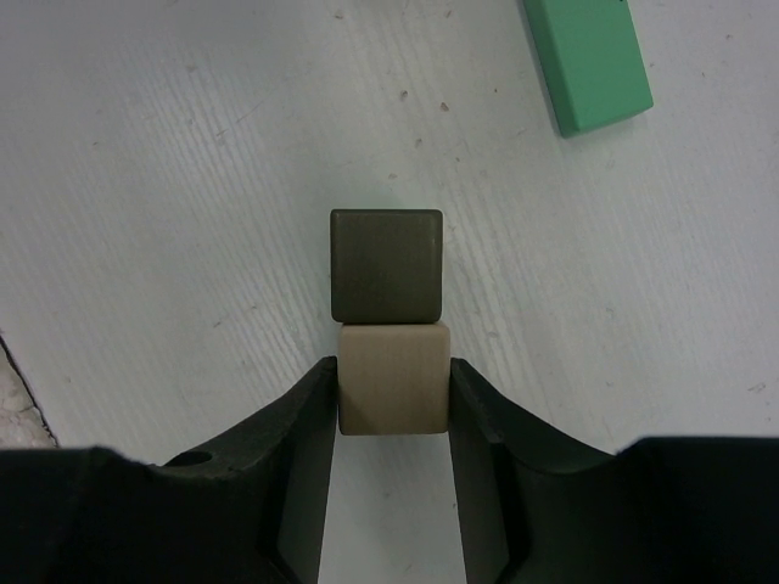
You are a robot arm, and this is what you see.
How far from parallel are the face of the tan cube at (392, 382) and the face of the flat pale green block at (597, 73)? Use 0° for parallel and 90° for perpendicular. 1°
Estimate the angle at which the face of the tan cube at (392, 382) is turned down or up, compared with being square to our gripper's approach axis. 43° up
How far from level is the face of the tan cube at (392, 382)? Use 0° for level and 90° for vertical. 2°
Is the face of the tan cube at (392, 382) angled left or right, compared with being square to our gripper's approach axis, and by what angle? 3° right
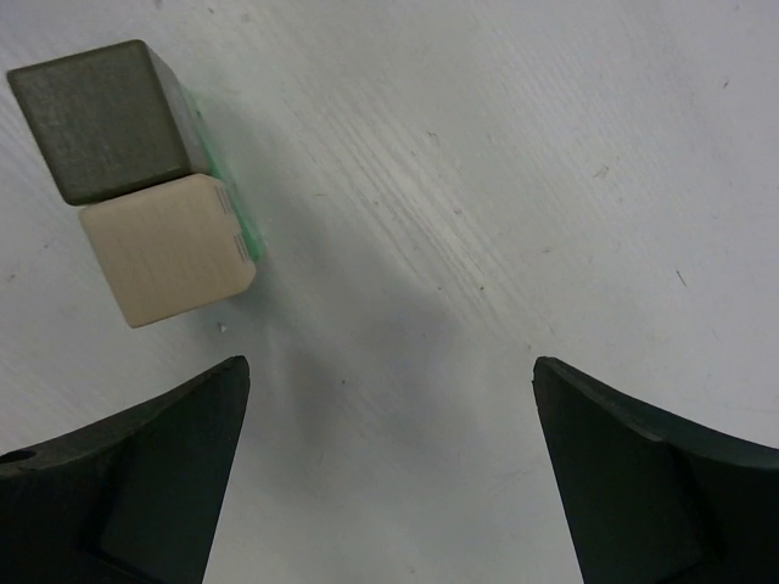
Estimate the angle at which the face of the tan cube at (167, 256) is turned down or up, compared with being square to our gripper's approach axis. 39° up
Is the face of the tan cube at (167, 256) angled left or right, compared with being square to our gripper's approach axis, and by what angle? 16° right
